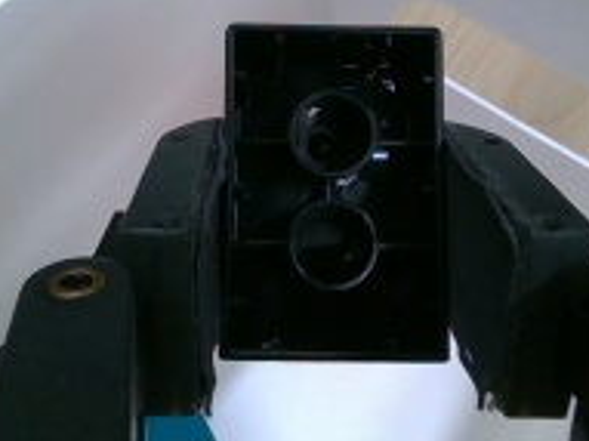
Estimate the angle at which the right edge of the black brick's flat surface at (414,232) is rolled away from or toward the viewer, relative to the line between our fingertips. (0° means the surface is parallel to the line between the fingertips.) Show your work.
Normal (right, down, forward): (0.02, -0.06, -1.00)
Line between the fingertips: (1.00, 0.00, 0.03)
Result: Toward by 1°
